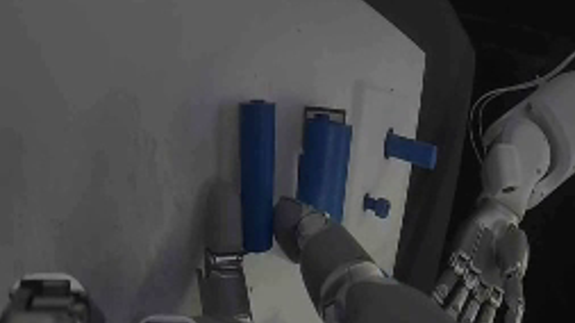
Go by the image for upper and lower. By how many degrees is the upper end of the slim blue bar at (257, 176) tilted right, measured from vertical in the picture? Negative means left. 0
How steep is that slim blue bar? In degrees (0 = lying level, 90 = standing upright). 7 degrees
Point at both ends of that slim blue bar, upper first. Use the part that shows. (257, 101) and (257, 251)
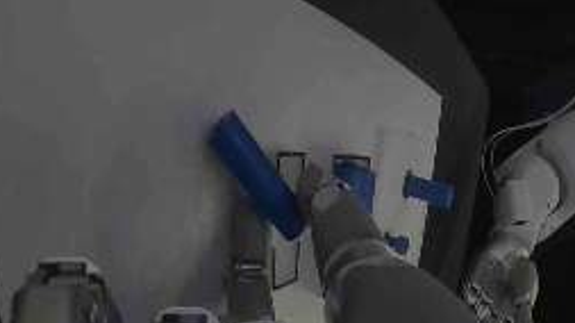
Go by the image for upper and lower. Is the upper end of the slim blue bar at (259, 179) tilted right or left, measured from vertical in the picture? left
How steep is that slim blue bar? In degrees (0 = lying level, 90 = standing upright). 13 degrees
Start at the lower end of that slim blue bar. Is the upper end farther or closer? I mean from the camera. closer
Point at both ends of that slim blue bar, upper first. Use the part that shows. (218, 123) and (299, 234)
